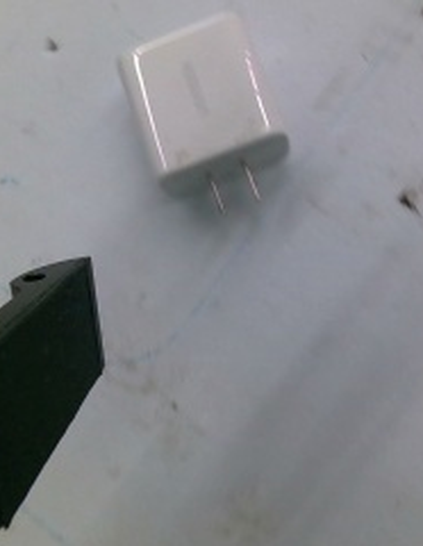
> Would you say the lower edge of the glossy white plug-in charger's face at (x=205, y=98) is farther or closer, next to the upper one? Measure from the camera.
Closer.
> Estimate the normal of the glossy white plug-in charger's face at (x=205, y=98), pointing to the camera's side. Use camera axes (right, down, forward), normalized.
[-0.18, -0.12, -0.98]
